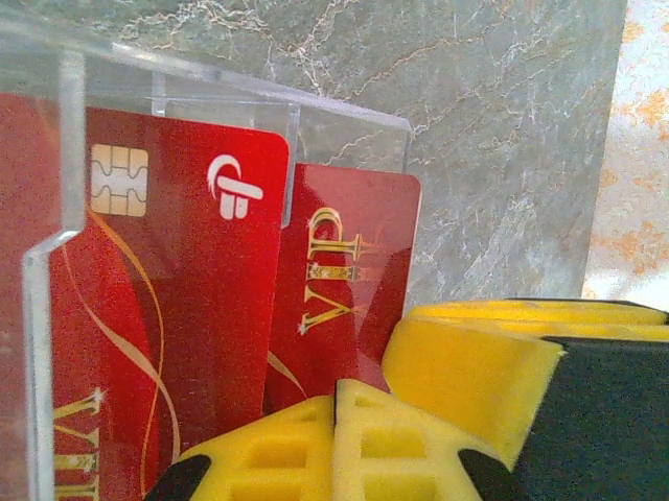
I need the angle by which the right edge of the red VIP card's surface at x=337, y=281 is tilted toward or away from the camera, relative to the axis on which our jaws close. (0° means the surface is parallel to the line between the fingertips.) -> 19 deg away
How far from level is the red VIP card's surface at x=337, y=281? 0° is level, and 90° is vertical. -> 26 deg
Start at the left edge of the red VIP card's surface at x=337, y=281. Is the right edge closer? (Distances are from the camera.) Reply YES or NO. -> NO
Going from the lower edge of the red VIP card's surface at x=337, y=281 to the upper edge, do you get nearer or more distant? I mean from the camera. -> Nearer
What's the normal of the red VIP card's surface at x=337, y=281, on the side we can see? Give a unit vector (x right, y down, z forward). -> [0.31, 0.14, -0.94]
